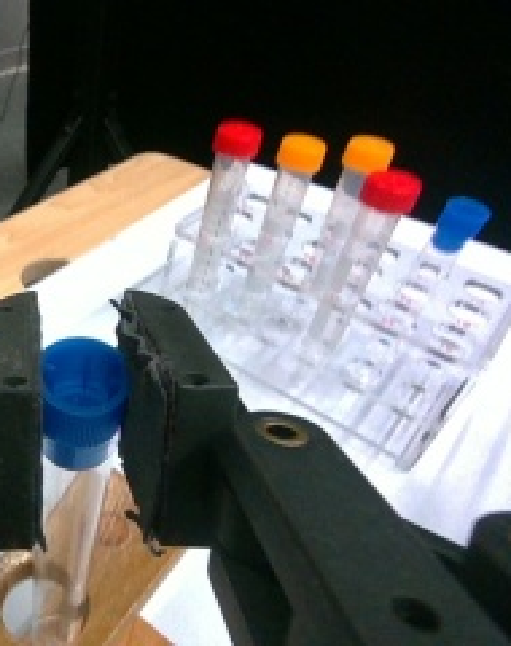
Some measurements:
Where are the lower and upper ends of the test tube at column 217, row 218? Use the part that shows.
column 194, row 309 and column 241, row 121
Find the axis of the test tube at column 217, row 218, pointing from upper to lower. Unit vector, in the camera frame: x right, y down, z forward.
(-0.25, 0.80, 0.55)
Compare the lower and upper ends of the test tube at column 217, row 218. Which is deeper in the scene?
lower
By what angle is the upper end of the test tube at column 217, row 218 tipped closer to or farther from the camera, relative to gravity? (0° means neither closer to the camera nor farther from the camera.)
1 deg farther
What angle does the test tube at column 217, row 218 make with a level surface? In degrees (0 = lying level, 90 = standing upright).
87 deg
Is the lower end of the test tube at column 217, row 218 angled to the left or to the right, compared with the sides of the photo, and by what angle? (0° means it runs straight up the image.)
14 deg left
